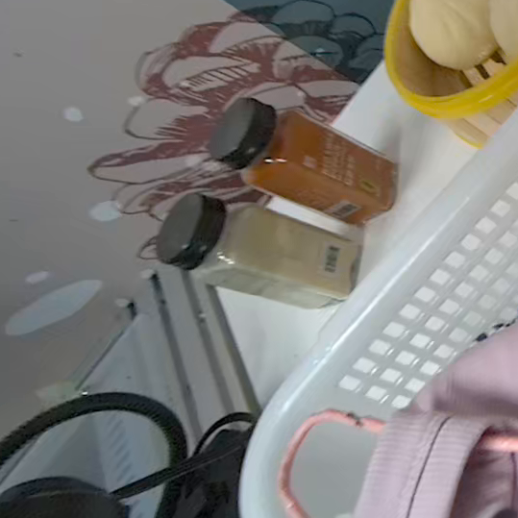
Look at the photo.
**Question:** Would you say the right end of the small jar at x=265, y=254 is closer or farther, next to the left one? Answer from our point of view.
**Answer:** farther

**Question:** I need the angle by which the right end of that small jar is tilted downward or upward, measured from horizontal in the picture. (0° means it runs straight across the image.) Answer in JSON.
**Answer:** {"direction": "down", "degrees": 17}

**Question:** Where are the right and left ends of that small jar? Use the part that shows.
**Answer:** x=356, y=281 and x=162, y=224

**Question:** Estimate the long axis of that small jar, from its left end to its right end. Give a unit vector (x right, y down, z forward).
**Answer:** (0.85, 0.31, 0.43)

